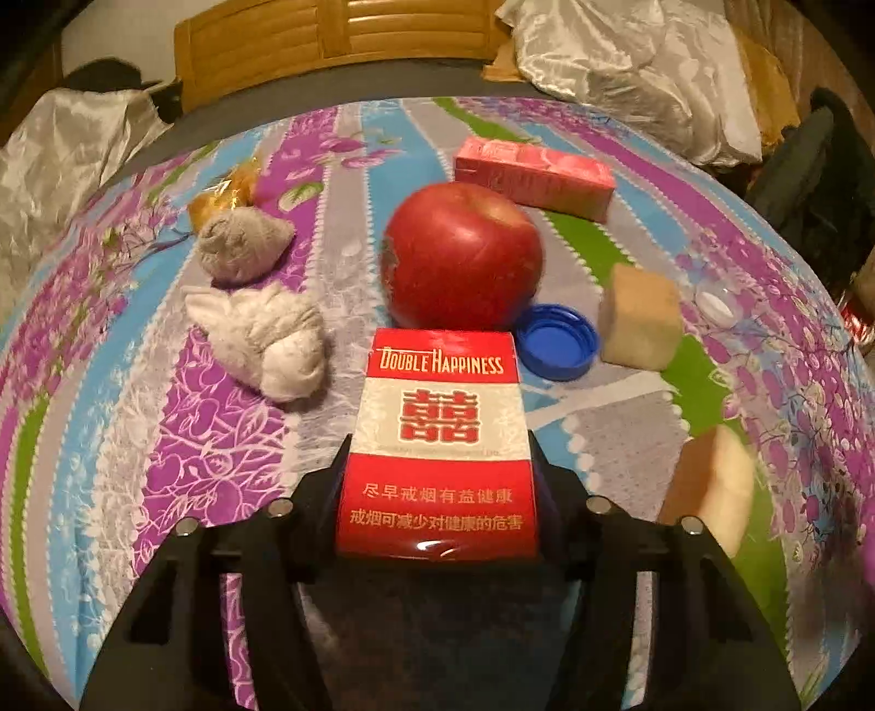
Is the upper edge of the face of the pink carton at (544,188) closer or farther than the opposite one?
Closer
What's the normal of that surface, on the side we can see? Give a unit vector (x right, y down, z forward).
x=-0.26, y=0.62, z=-0.74
